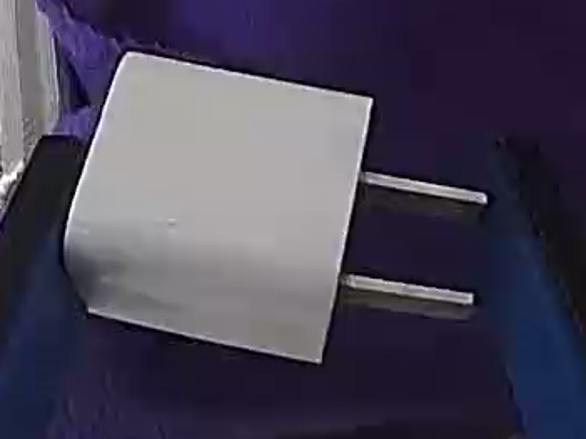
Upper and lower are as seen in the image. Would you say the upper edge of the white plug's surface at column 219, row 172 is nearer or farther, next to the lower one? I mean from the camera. Farther.
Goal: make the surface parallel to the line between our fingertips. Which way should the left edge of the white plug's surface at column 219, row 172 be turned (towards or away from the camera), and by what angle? 0°.
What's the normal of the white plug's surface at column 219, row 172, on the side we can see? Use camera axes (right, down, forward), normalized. [0.03, -0.28, -0.96]
